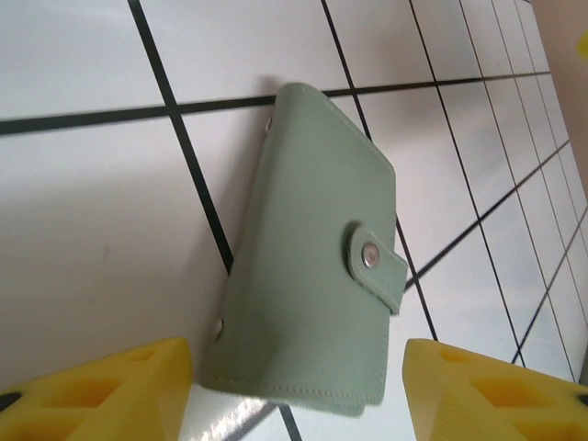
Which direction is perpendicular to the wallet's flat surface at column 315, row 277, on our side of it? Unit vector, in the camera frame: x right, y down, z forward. (0.66, -0.16, -0.73)
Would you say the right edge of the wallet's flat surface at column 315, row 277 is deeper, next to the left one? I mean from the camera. Yes
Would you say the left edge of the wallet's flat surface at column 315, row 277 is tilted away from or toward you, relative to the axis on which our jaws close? Toward
